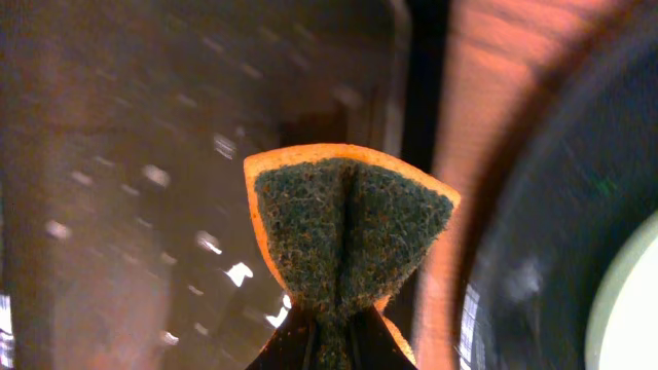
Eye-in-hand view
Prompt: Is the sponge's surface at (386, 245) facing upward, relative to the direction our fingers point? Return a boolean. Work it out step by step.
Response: Normal (right, down, forward): (0.06, -0.27, -0.96)
Fingers: (0.01, -0.44, 0.90)
Result: True

